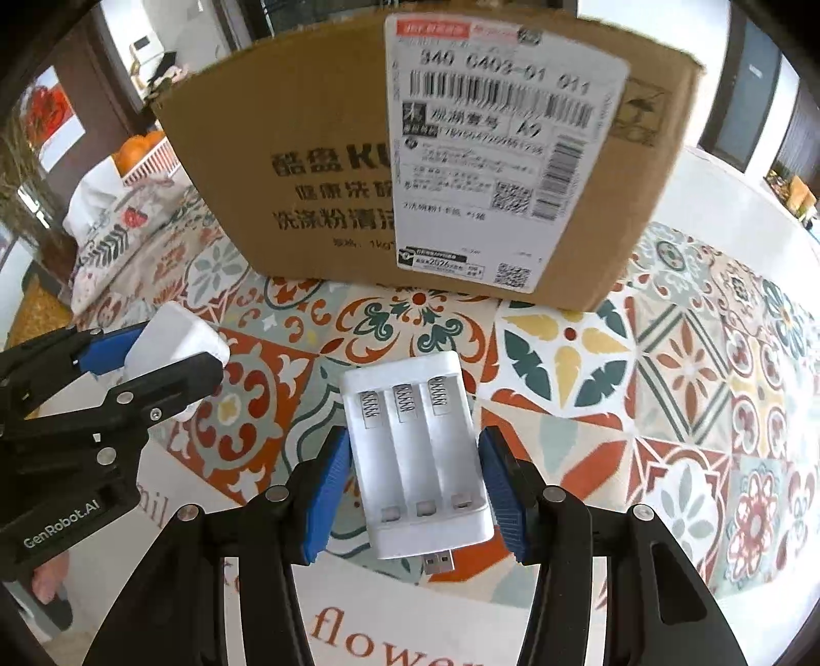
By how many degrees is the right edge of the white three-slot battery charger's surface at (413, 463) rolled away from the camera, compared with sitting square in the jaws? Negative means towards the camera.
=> 0
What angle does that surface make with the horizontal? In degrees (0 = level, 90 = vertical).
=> 7°
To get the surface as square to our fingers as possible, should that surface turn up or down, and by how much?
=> turn it 37° down
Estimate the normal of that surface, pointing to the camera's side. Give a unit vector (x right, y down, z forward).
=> x=-0.01, y=-0.44, z=-0.90
